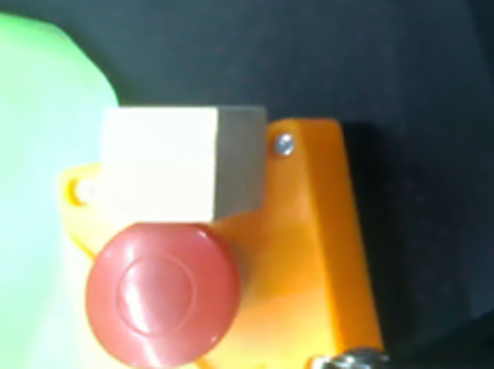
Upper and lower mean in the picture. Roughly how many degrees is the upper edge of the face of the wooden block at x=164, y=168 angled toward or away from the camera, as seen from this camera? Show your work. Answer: Normal (right, down, forward): (-0.40, 0.08, -0.91)
Result: 4 deg toward.
